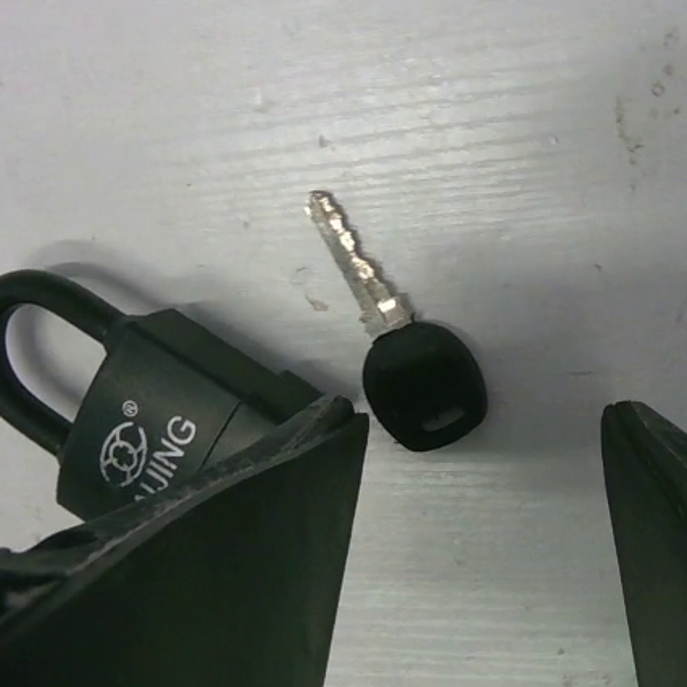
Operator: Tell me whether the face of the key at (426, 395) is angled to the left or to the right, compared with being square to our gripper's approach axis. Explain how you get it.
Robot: Normal (right, down, forward): [-0.33, 0.29, -0.90]
Fingers: [0.13, -0.78, 0.61]
Result: left
